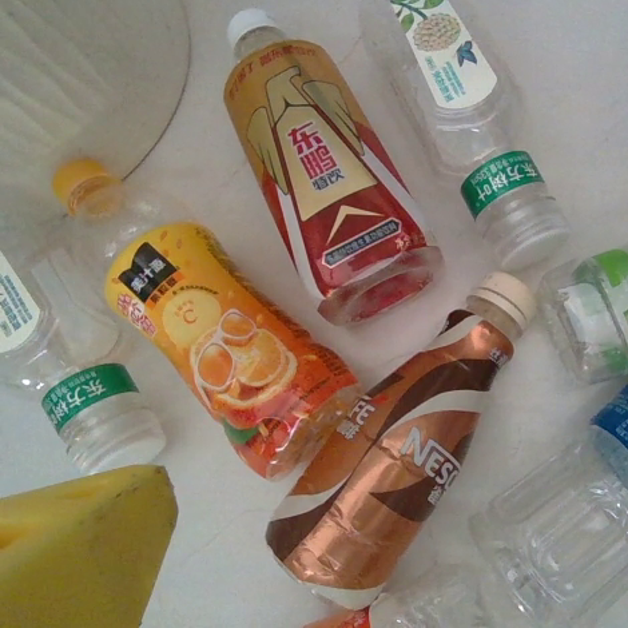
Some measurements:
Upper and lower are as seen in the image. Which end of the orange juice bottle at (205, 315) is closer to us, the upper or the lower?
Lower
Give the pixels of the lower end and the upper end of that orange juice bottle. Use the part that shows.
(323, 445) and (68, 163)
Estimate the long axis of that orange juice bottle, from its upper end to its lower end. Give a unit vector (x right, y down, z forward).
x=0.64, y=0.65, z=-0.42
